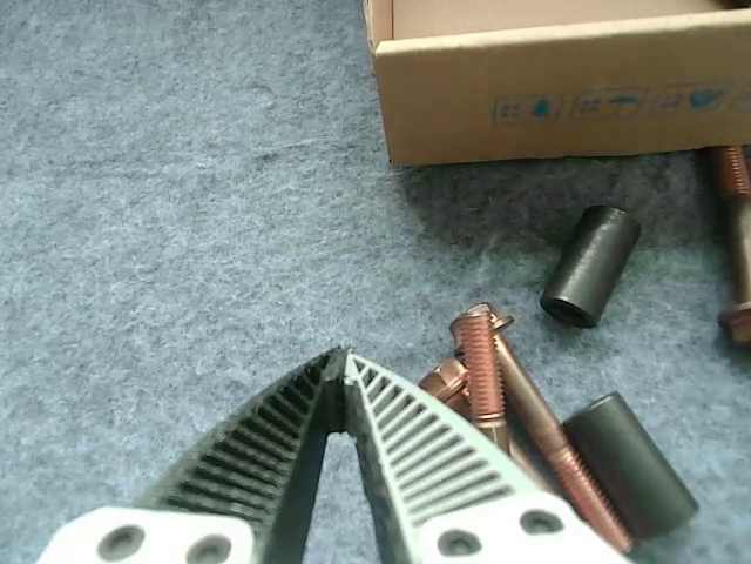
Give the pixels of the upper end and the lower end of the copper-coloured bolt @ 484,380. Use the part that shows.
474,312 and 495,453
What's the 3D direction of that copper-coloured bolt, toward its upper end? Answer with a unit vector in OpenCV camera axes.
(-0.12, -0.98, 0.13)
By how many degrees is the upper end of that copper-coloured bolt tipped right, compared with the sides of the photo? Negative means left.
-9
